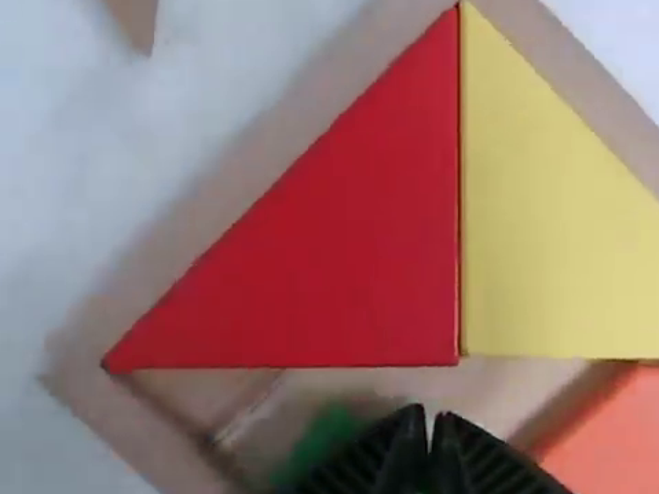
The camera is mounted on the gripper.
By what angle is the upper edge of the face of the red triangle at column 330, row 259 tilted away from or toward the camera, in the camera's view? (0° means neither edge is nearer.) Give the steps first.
Normal (right, down, forward): (-0.15, -0.06, -0.99)
Result: 3 degrees away from the camera
